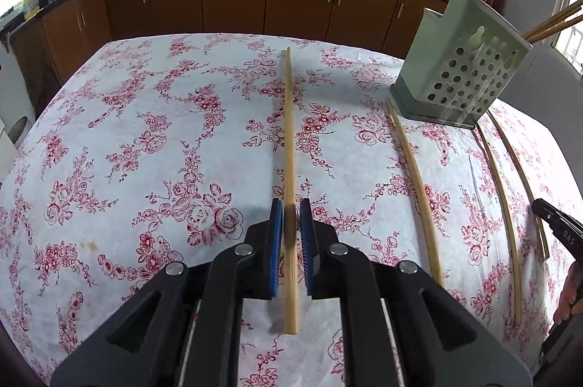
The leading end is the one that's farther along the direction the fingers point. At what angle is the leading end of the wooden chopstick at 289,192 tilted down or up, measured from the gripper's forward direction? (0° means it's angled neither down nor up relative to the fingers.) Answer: 35° up
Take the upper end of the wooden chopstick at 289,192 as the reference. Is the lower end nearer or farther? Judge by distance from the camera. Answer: nearer
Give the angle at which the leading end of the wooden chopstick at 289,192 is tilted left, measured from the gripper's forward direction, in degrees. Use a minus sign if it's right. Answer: 1
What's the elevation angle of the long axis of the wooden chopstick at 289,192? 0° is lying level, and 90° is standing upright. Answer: 1°
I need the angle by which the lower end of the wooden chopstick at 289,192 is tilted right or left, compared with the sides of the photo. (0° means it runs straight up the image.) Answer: 1° right
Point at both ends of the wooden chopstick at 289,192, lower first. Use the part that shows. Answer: 291,334 and 288,47
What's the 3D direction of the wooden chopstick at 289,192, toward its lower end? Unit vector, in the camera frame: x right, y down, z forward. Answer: [0.01, 0.88, -0.47]
